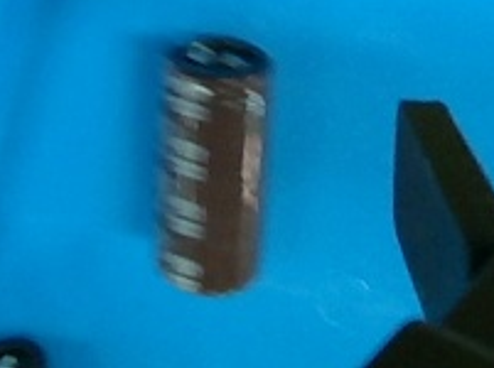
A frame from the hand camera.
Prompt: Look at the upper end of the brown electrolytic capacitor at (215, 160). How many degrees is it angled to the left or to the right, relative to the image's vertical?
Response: 2° right

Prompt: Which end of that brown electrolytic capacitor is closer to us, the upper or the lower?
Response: upper

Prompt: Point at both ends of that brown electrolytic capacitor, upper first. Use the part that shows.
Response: (219, 36) and (211, 294)

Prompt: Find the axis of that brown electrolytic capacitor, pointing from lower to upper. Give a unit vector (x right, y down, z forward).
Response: (0.04, -0.89, -0.45)

